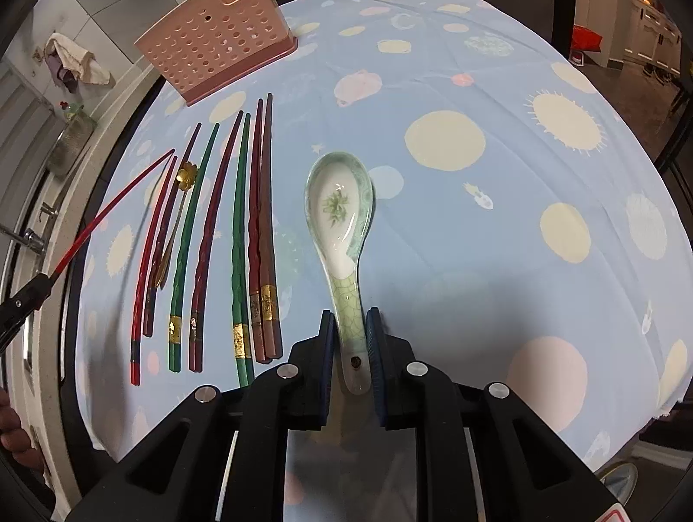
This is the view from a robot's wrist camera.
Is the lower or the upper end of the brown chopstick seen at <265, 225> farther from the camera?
The upper end.
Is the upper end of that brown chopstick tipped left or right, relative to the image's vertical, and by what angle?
1 deg left.
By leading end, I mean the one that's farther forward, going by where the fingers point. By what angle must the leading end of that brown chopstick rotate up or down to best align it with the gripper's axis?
Turn it 49 deg down.
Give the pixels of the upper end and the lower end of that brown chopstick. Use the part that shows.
<270, 93> and <275, 358>
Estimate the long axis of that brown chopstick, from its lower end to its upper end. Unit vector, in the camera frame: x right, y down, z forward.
x=-0.17, y=-0.90, z=0.40
